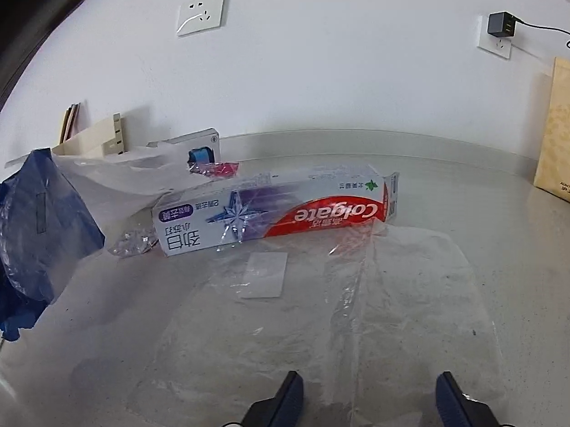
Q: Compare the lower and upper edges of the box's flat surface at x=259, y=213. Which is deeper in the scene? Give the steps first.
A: Normal (right, down, forward): x=0.07, y=0.32, z=-0.95
Result: Lower.
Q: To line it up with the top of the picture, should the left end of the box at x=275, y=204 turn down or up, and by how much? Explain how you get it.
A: Ends: left x=155, y=233; right x=399, y=191
Result: Turn it 10 deg up.
